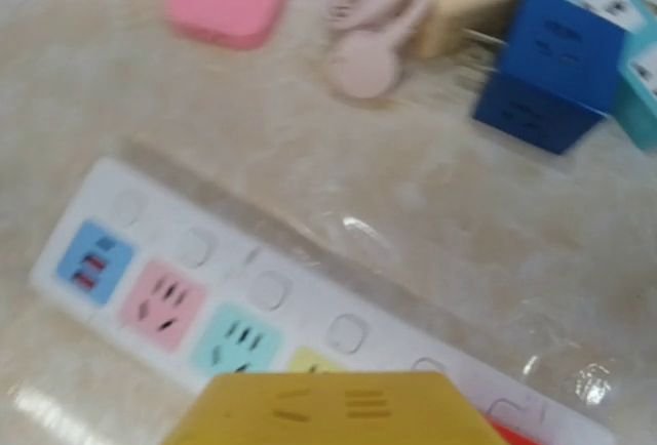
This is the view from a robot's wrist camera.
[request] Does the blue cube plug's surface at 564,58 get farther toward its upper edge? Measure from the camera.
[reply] Yes
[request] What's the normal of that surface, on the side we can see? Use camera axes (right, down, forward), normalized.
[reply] [-0.02, -0.21, -0.98]
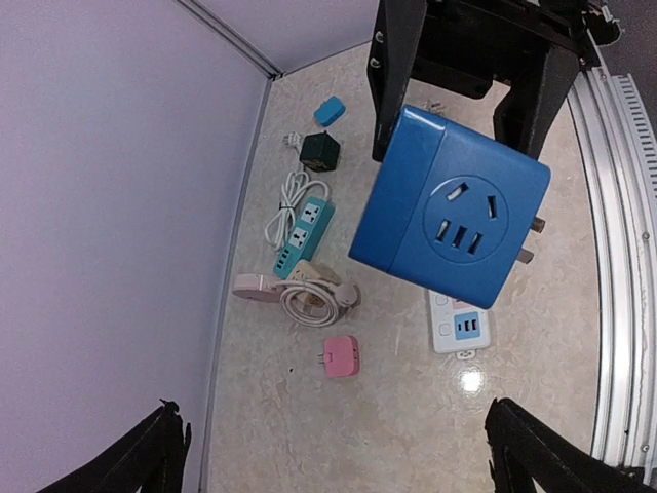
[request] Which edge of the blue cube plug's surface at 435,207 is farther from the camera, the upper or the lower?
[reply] Lower
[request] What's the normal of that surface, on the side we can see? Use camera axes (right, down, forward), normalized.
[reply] [-0.16, 0.28, -0.95]
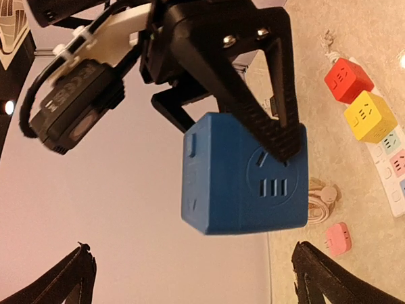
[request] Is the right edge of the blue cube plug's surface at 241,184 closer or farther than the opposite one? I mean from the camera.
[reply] Farther
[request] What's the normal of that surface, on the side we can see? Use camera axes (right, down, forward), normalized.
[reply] [0.26, -0.08, -0.96]
